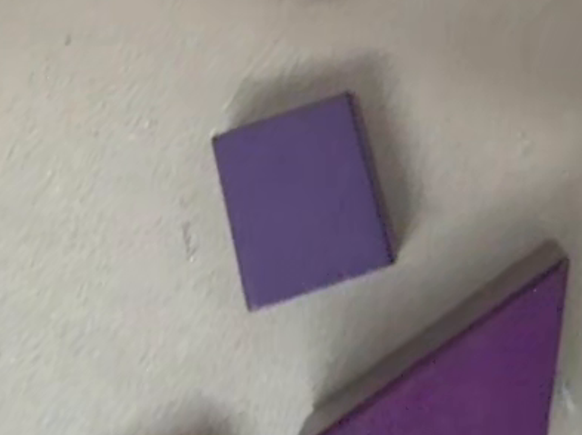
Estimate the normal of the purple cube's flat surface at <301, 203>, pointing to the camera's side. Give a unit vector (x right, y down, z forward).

[-0.18, 0.12, -0.98]

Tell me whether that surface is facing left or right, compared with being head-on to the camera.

Left.

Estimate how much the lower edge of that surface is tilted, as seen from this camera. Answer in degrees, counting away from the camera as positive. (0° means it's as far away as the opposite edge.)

6

